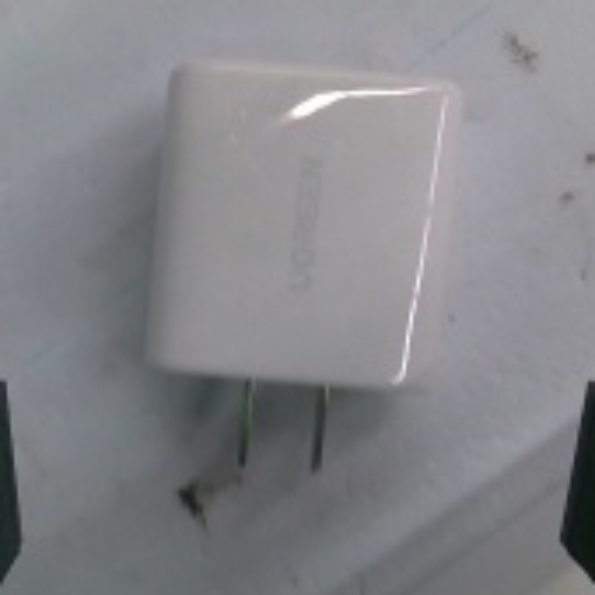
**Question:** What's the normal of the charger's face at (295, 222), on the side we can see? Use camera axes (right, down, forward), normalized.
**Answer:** [0.06, -0.06, -1.00]

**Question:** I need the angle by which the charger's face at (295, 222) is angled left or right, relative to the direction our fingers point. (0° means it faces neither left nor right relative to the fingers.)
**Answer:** Left by 2°

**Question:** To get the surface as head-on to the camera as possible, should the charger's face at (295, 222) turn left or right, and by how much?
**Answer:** Turn it left by 3°

